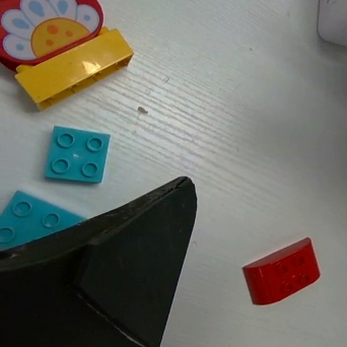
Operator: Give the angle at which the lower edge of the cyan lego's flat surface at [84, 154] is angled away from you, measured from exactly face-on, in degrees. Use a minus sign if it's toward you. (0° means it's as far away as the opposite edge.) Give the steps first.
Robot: Normal (right, down, forward): [0.20, 0.00, -0.98]
Result: -2
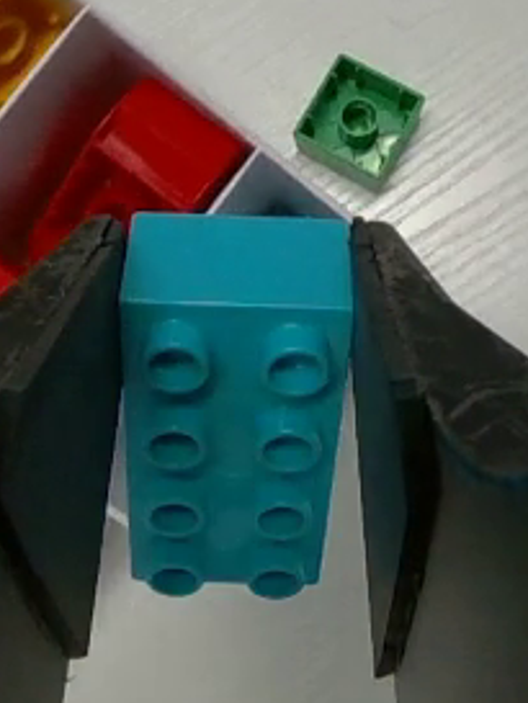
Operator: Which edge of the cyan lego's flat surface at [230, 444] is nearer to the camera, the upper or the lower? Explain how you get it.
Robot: Normal (right, down, forward): [0.08, 0.69, -0.72]
Result: upper
